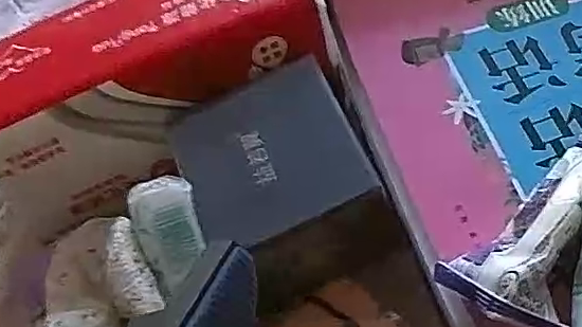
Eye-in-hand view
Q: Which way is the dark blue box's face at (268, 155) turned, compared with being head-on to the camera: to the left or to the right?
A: to the left
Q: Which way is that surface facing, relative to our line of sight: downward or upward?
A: upward
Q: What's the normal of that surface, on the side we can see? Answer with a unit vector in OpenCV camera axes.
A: x=-0.24, y=-0.46, z=-0.85
